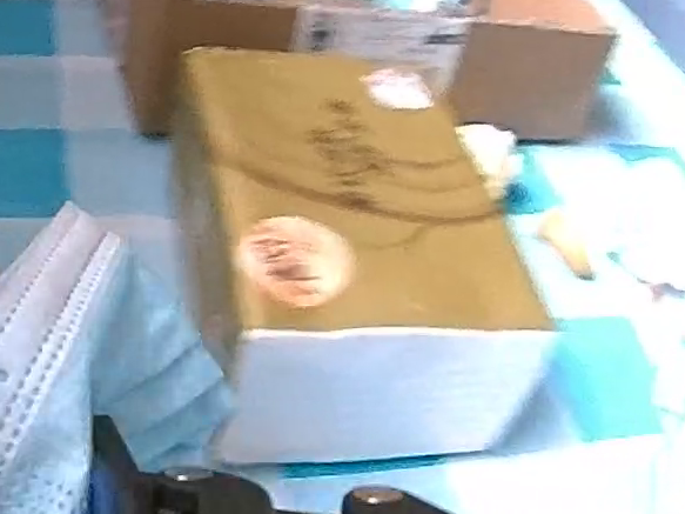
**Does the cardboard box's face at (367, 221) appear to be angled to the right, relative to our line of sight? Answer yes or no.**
Yes.

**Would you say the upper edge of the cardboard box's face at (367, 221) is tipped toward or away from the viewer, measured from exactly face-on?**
Away from the viewer.

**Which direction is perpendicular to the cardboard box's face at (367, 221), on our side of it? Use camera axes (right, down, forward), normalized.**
(0.26, -0.70, -0.67)

